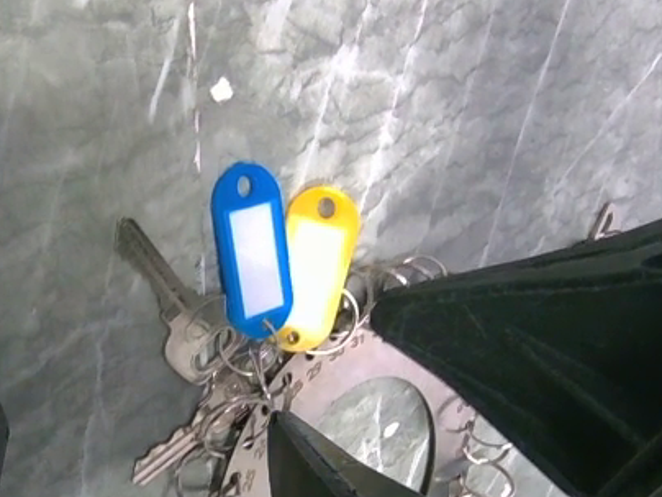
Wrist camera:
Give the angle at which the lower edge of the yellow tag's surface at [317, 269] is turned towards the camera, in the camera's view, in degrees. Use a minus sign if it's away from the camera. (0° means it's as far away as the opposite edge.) -2
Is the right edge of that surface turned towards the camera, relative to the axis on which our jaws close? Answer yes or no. No
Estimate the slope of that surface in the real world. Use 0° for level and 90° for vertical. 24 degrees
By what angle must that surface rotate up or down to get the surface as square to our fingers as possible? Turn it down by 43 degrees
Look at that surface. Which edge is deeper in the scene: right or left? The right edge
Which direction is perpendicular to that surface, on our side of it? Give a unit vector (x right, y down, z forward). [0.42, 0.00, -0.91]
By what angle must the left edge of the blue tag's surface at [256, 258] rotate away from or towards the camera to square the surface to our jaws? Turn it away from the camera by 29 degrees
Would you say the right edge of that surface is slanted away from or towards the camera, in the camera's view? Away from the camera
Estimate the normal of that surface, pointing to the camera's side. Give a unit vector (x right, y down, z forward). [0.68, 0.04, -0.73]
